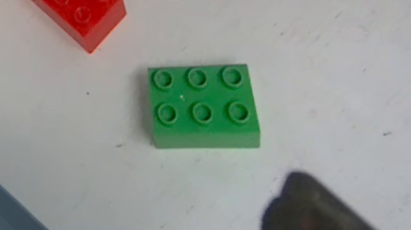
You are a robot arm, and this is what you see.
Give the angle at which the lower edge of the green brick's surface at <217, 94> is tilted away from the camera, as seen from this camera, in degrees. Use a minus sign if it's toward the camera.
-21
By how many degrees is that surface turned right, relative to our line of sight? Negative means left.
-2
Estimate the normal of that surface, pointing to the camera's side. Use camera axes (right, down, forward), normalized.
(-0.05, -0.34, -0.94)
